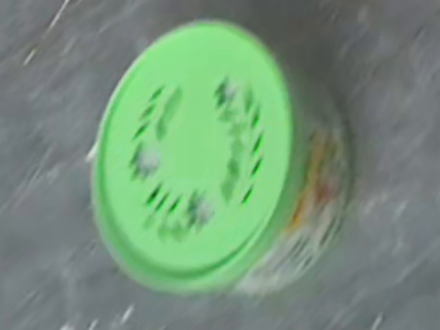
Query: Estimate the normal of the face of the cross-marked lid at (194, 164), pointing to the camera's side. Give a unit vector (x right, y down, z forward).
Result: (-0.49, -0.16, -0.86)
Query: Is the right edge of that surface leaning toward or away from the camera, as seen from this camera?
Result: toward the camera
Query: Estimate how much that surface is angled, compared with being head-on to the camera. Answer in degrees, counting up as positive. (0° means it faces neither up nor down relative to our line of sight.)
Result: 11
